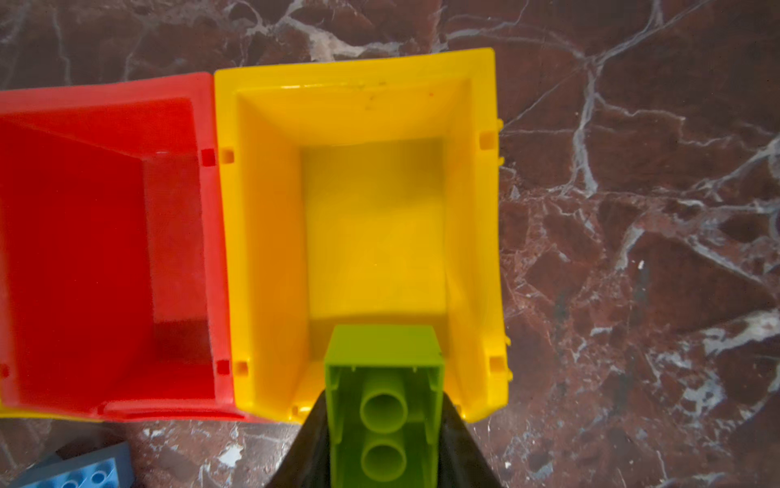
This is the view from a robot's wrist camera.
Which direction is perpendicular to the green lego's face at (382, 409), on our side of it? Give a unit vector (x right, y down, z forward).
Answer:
x=0.04, y=0.17, z=-0.99
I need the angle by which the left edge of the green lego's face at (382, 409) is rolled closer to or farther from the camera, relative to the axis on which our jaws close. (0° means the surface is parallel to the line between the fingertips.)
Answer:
0 degrees
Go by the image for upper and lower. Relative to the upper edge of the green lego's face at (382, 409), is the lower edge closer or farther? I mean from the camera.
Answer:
Farther
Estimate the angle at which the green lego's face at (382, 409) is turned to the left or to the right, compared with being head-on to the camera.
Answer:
1 degree right
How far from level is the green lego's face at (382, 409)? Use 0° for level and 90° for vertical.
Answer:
8 degrees
